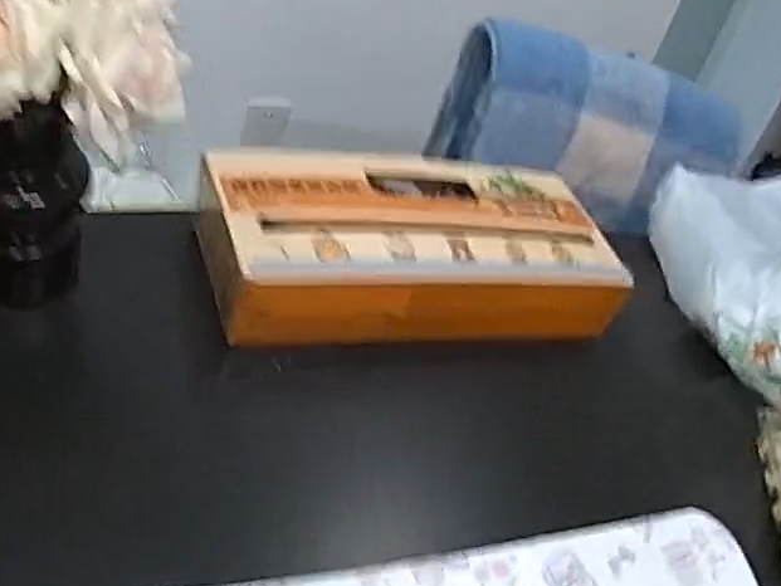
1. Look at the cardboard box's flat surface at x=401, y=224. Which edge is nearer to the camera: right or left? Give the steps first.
Normal (right, down, forward): [0.32, -0.69, -0.65]
Result: Left.
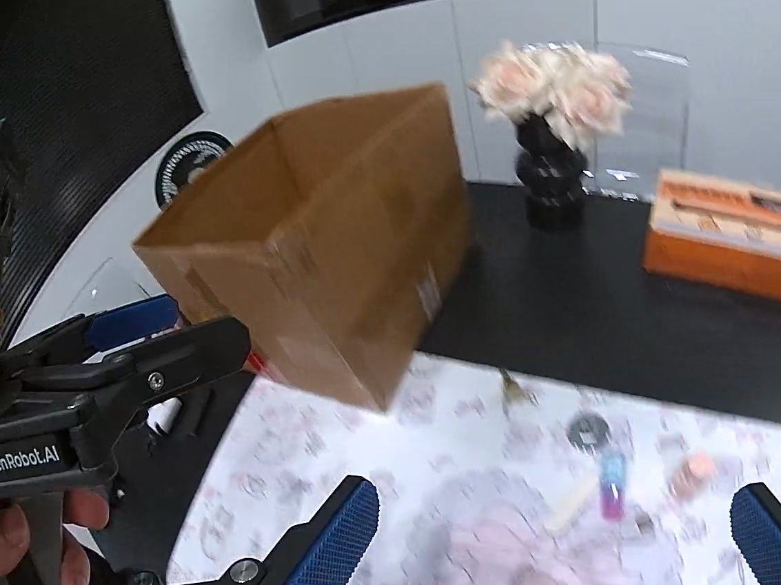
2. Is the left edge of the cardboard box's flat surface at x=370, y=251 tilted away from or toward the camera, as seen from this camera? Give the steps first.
Normal (right, down, forward): [0.81, 0.12, -0.57]
Result: Toward.
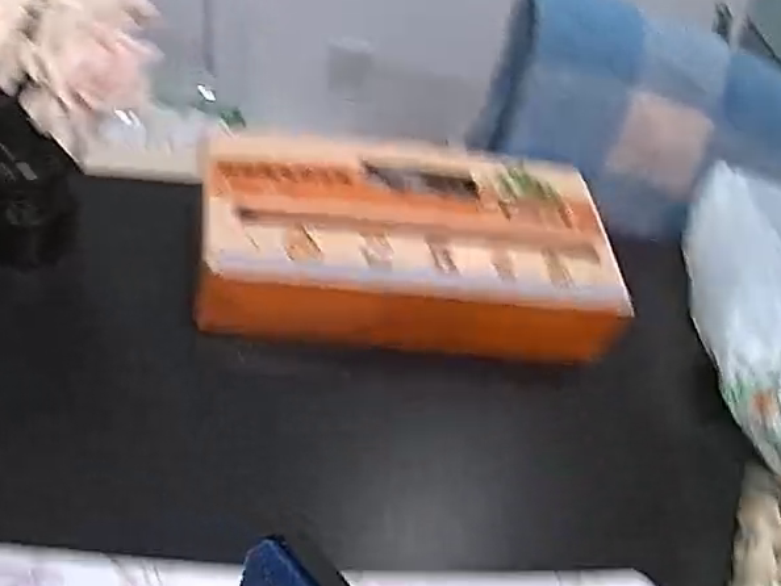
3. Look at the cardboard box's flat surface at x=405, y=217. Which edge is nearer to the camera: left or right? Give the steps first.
Normal (right, down, forward): [0.29, -0.61, -0.74]
Result: Left.
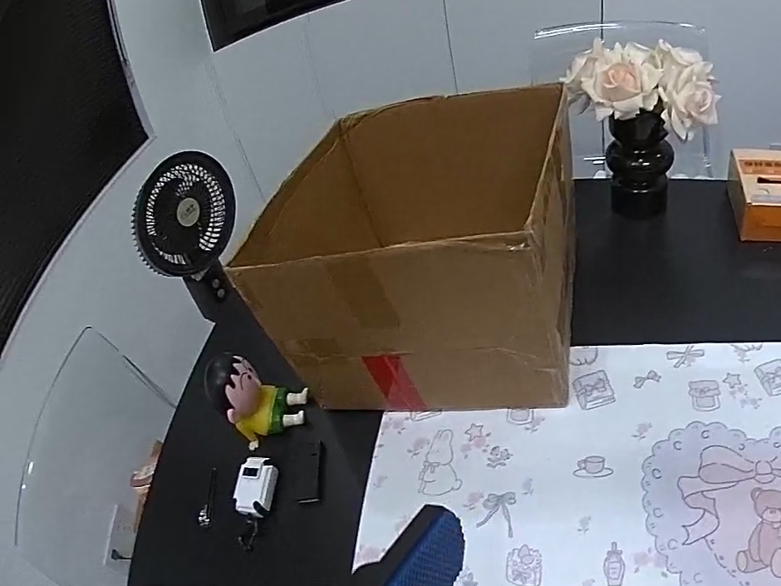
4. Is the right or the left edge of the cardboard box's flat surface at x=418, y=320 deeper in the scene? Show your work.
Normal (right, down, forward): [-0.26, 0.72, -0.64]
Result: Left.
